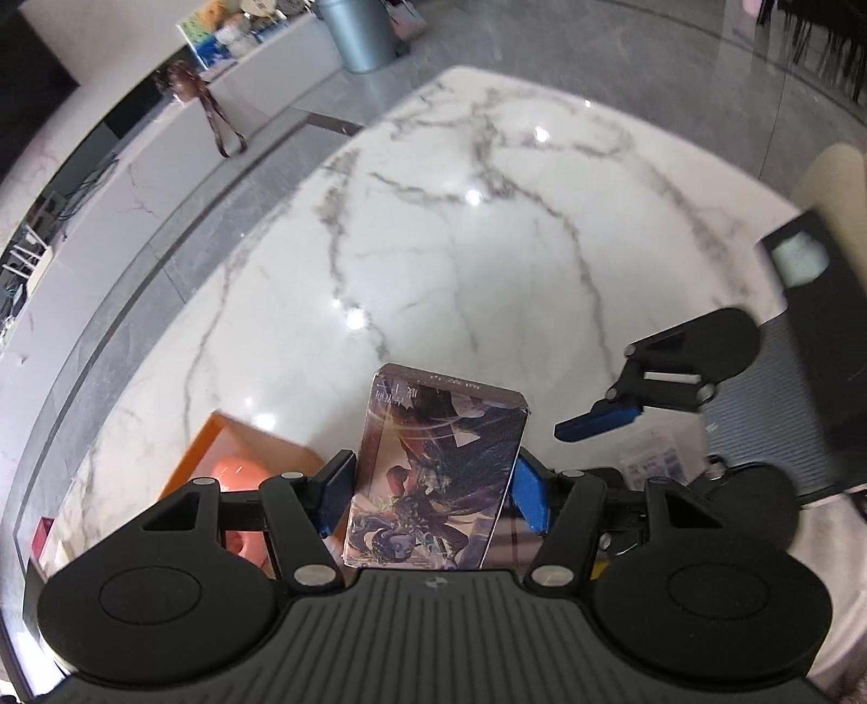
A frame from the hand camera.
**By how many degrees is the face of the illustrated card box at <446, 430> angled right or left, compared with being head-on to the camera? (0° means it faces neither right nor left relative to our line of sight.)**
left by 5°

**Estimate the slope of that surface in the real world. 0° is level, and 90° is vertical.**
16°

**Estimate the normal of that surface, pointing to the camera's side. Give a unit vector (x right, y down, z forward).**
(-0.12, -0.15, -0.98)

